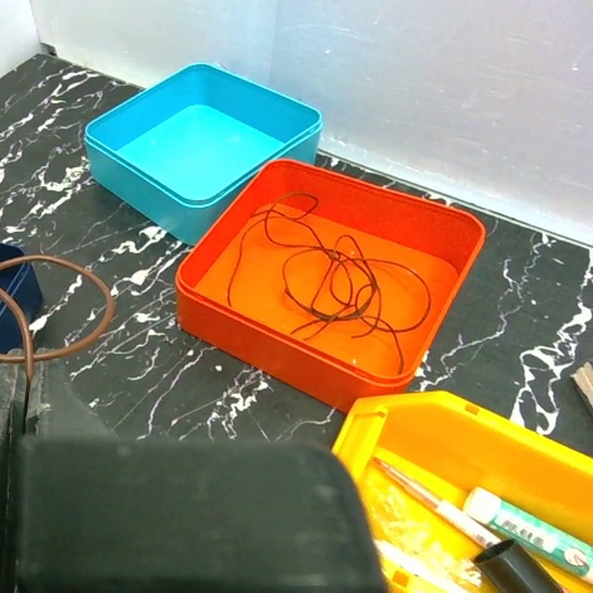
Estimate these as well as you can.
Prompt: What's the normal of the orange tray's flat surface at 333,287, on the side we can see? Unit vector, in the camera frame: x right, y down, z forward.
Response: x=0.14, y=-0.62, z=-0.78

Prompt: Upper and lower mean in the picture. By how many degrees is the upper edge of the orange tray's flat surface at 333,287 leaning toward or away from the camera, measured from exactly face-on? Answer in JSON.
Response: {"direction": "away", "degrees": 40}

